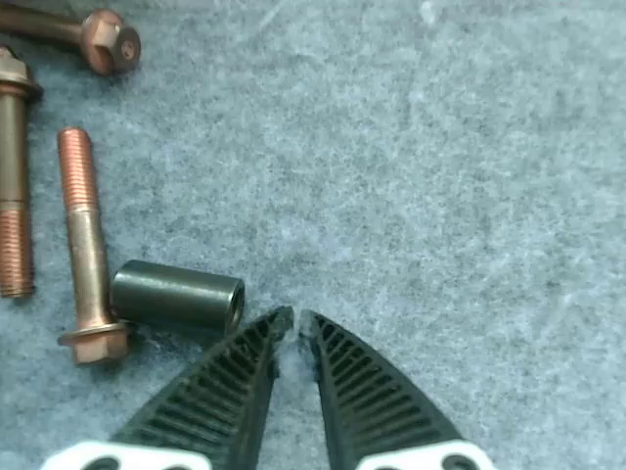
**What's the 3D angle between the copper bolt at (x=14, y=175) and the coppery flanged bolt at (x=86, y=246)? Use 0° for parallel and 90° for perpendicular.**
14°.

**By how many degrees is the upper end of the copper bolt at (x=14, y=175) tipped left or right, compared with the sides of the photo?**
1° right.

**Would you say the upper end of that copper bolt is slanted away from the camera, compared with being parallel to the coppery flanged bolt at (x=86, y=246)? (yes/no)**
No.

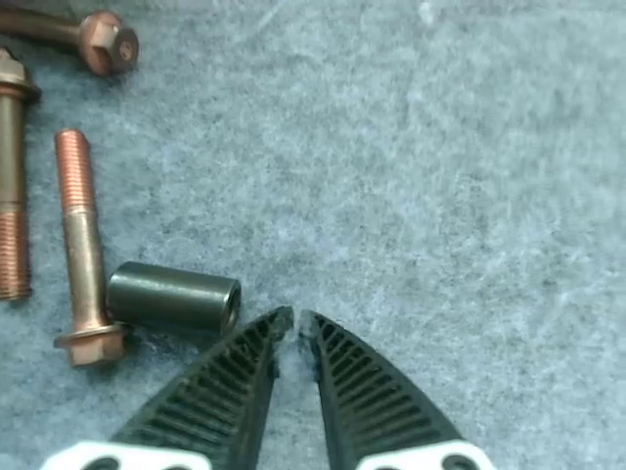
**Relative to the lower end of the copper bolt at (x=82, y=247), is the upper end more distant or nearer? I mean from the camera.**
More distant.

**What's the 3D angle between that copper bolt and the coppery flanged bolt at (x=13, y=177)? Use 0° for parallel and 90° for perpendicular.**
15°.

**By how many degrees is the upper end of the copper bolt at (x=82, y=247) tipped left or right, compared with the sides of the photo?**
7° left.

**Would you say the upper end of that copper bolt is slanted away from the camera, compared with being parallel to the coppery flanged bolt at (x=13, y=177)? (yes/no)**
Yes.

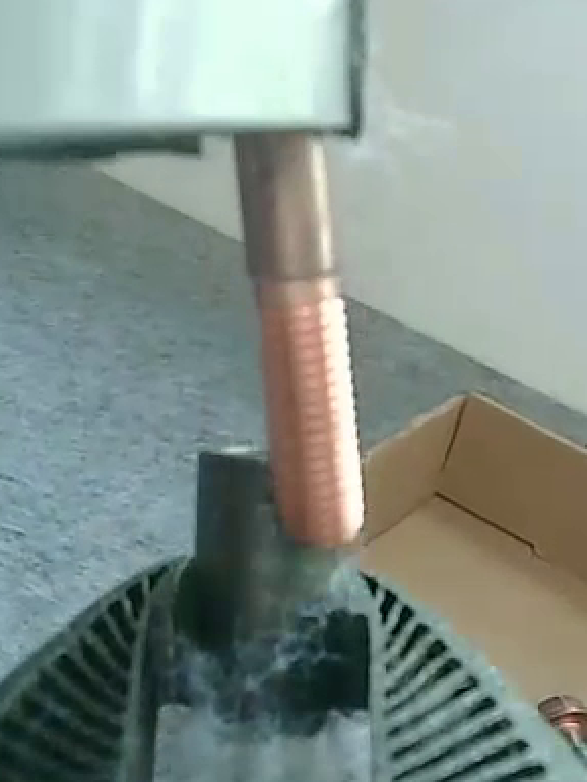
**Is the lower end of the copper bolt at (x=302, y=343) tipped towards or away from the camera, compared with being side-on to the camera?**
Away.

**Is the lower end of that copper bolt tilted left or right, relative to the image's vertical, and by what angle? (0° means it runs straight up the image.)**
7° right.

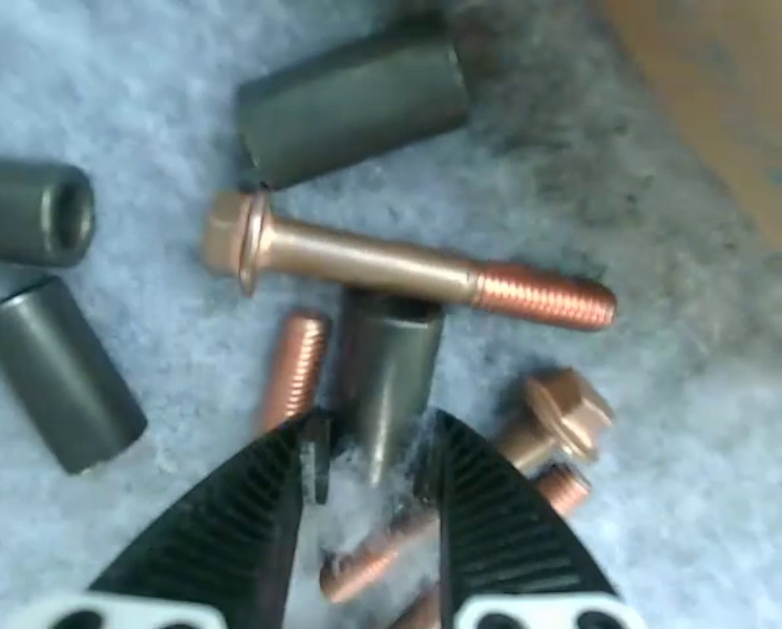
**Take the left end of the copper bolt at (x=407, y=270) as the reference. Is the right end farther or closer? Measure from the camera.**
Farther.

